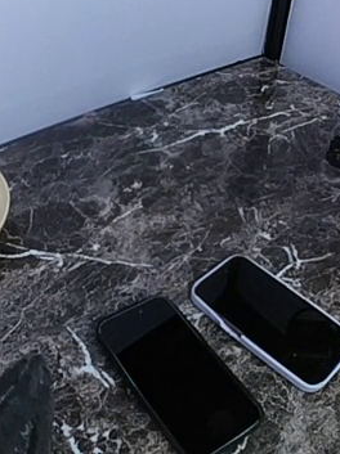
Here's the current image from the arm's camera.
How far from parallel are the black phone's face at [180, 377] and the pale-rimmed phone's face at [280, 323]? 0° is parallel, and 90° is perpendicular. 2°
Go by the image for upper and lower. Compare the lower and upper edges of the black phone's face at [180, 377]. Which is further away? upper
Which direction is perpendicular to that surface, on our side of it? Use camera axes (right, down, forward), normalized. (0.08, -0.68, -0.73)
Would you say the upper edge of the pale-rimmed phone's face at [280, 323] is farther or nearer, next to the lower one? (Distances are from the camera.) farther
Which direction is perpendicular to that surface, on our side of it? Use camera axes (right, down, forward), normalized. (0.04, -0.69, -0.73)
